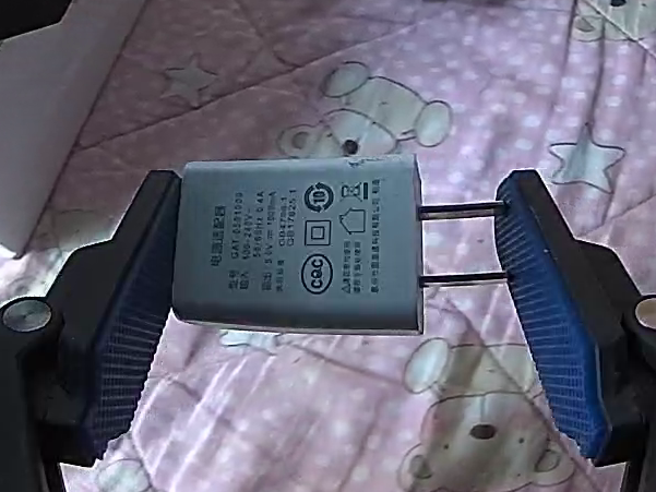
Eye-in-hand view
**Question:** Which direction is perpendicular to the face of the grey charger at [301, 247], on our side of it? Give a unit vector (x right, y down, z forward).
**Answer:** (-0.12, -0.16, -0.98)

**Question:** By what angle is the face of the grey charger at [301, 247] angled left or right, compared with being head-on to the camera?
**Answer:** Left by 9 deg.

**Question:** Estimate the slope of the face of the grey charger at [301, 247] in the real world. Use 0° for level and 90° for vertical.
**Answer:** 15 deg.

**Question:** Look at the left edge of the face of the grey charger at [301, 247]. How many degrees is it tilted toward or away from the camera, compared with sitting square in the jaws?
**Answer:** Away by 6 deg.

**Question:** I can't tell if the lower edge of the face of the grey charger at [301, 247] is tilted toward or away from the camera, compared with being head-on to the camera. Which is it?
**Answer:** Toward.

